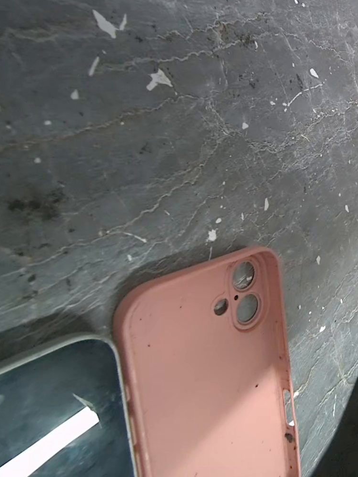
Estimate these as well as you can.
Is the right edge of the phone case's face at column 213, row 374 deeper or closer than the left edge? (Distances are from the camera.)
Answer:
deeper
